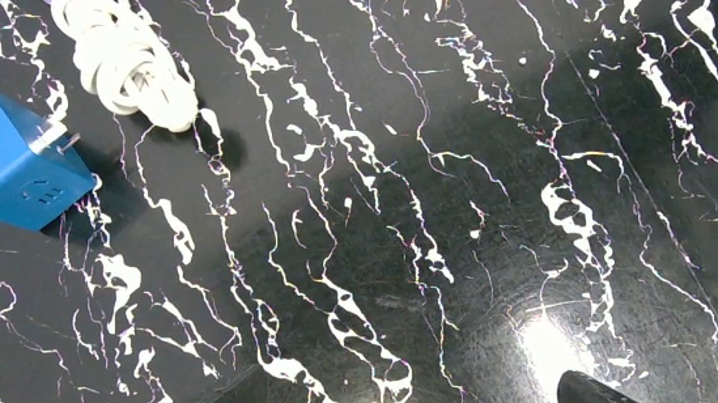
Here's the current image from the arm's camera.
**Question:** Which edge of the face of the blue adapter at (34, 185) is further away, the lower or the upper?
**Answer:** lower

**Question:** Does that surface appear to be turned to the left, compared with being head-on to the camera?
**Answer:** no

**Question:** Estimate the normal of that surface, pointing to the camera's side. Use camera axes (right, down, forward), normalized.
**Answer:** (0.61, 0.70, -0.38)

